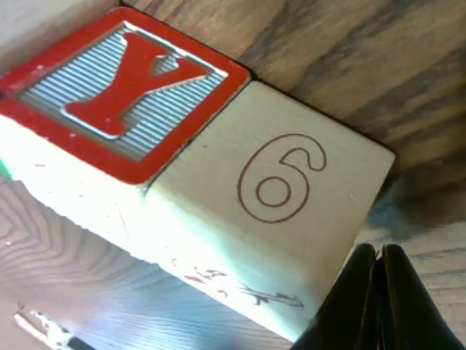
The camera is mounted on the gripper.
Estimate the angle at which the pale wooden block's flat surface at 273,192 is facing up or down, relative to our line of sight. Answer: up by 25 deg
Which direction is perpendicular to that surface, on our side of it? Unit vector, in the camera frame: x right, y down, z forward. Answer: (-0.03, -0.46, -0.89)
